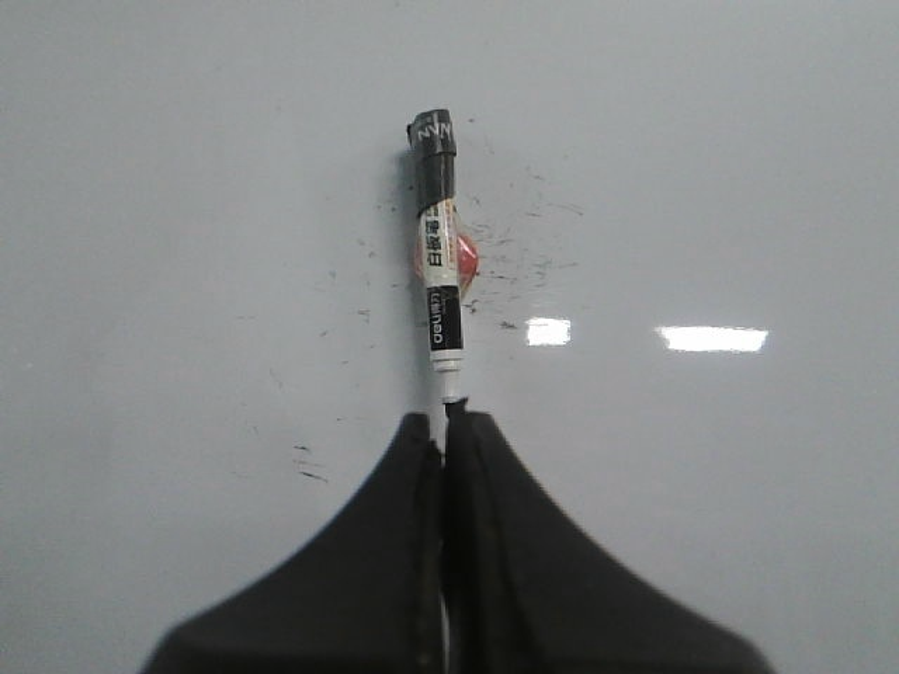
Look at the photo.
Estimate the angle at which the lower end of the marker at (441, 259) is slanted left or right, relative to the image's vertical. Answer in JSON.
{"direction": "right", "degrees": 3}
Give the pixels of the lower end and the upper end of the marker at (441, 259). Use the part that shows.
(448, 403) and (433, 110)
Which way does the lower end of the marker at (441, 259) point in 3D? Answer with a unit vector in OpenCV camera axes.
(0.05, 1.00, 0.00)
